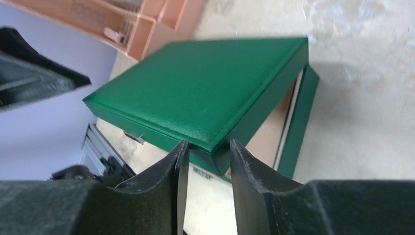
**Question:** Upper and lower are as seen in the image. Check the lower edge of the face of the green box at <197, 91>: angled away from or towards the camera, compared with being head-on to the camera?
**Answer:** towards

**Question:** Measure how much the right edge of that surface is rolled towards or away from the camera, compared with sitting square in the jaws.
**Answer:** 18 degrees towards

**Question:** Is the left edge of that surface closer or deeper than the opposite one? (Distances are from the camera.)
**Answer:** deeper

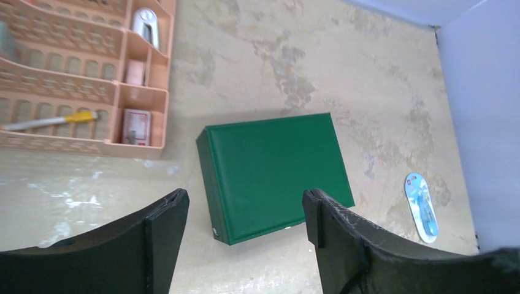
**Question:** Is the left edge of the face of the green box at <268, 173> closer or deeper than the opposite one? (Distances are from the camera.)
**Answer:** closer

